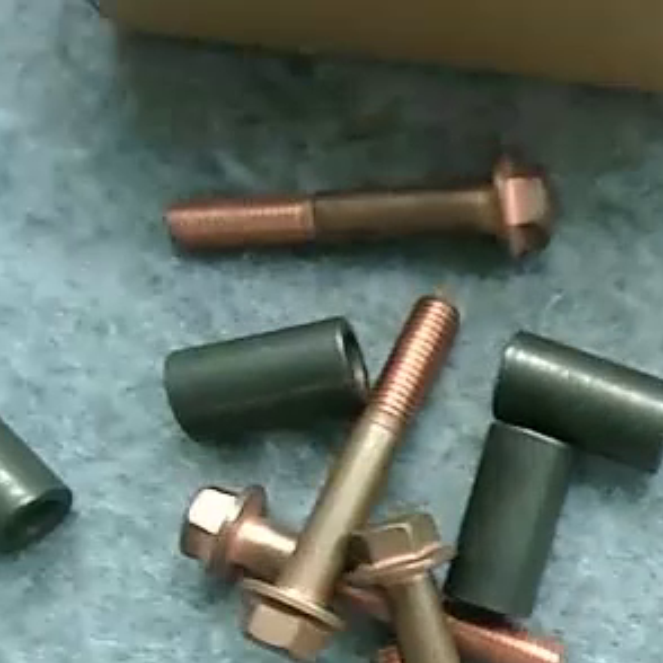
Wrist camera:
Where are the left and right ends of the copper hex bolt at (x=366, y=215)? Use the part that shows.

(x=166, y=228) and (x=551, y=203)

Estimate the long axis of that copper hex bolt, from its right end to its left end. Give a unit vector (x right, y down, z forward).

[-0.94, 0.08, 0.33]

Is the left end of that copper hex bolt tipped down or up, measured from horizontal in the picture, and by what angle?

4° down

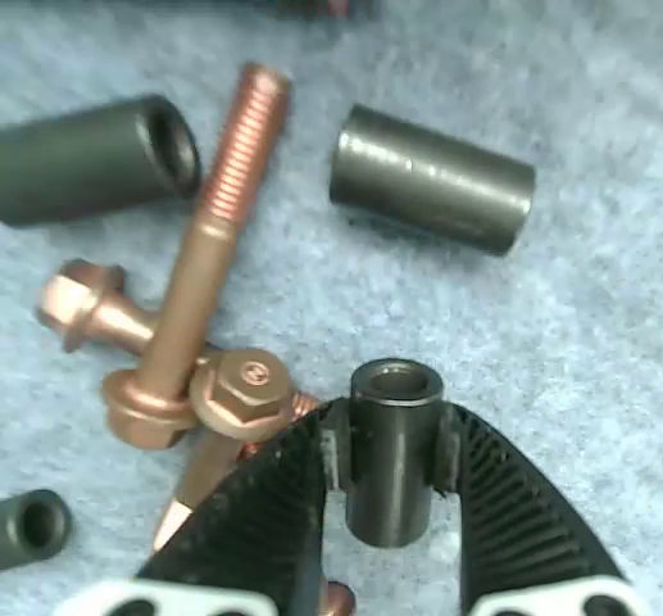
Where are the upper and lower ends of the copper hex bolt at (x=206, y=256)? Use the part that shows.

(x=276, y=73) and (x=134, y=446)

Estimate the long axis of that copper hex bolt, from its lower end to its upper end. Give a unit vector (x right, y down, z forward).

[0.39, -0.87, -0.32]

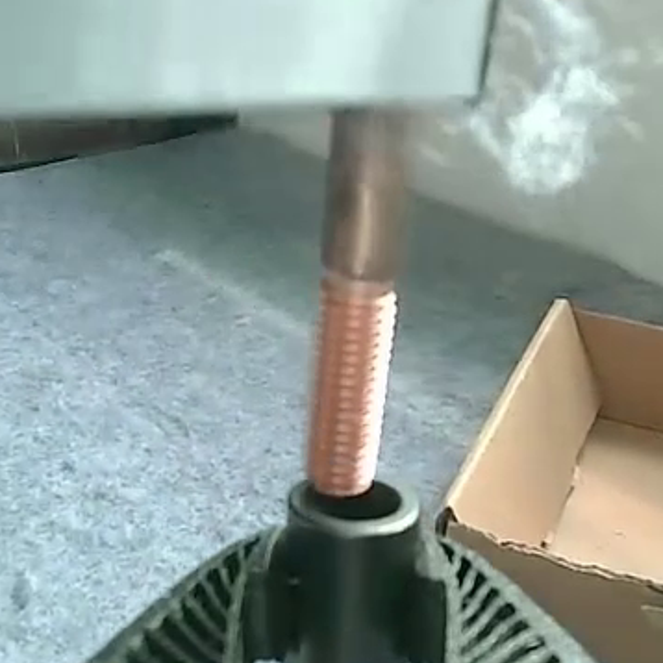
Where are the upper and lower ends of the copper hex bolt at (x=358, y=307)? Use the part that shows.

(x=375, y=109) and (x=341, y=496)

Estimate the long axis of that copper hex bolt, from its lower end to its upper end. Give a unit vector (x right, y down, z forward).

[0.07, -0.94, -0.33]

